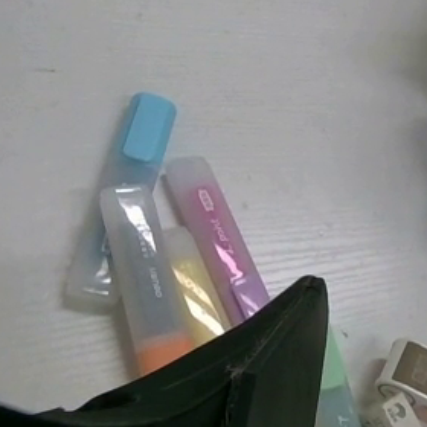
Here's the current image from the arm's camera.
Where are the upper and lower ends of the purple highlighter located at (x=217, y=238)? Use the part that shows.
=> (x=180, y=158) and (x=254, y=315)
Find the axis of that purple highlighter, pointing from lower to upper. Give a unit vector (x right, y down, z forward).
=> x=-0.38, y=-0.85, z=0.36
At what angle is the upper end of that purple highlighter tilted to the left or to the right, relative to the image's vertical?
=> 25 degrees left
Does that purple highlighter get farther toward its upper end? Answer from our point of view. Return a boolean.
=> true
